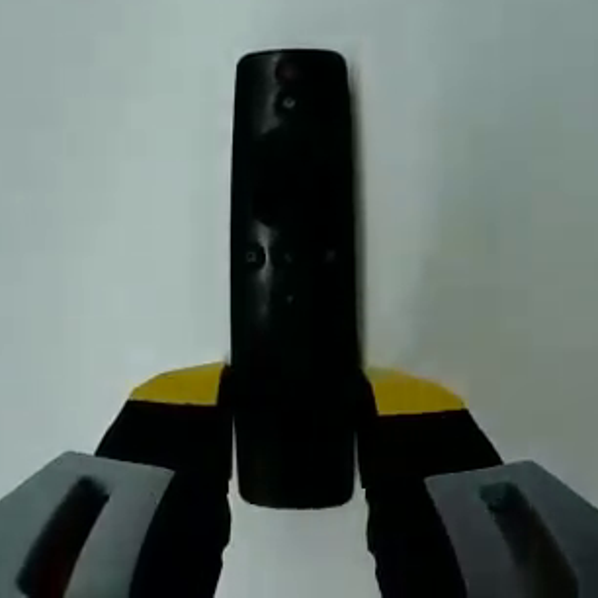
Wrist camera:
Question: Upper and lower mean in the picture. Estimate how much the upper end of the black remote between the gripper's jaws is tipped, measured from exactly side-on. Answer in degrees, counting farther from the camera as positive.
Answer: -2

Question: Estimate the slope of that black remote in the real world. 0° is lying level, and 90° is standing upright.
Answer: 2°

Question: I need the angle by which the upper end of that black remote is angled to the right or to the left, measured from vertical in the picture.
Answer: 0°

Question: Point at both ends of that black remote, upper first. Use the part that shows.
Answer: (290, 51) and (294, 507)

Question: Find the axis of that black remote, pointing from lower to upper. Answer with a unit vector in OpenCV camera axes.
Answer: (-0.01, -1.00, -0.06)

